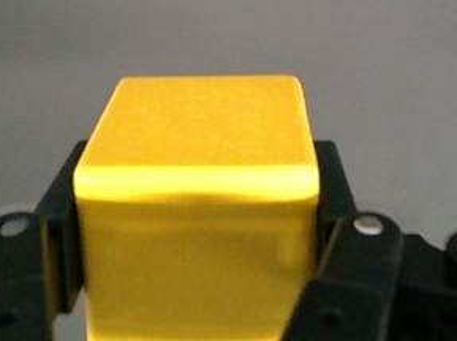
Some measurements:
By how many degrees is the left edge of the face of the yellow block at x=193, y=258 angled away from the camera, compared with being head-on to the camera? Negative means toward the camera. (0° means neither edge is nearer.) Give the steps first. Normal (right, down, forward): (-0.02, 0.53, -0.85)
Result: 5
